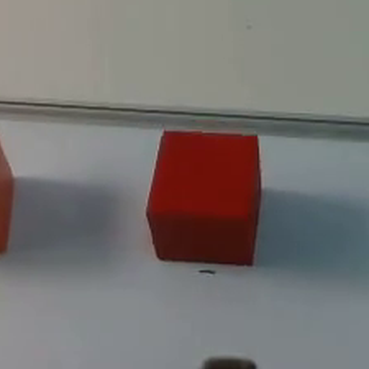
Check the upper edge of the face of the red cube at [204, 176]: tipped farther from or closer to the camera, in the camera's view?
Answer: Farther from the camera
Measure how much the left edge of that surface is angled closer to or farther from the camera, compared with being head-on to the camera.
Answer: 7° farther from the camera
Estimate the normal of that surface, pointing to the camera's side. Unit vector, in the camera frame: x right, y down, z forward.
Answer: (-0.12, -0.55, -0.82)
